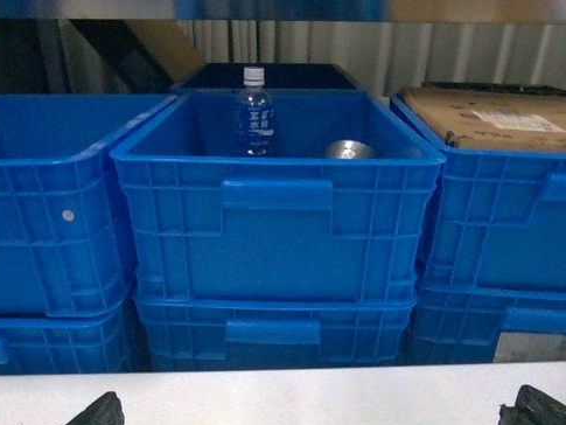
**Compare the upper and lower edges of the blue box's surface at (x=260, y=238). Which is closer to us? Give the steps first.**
Normal (right, down, forward): (0.01, 0.41, -0.91)
Result: the upper edge

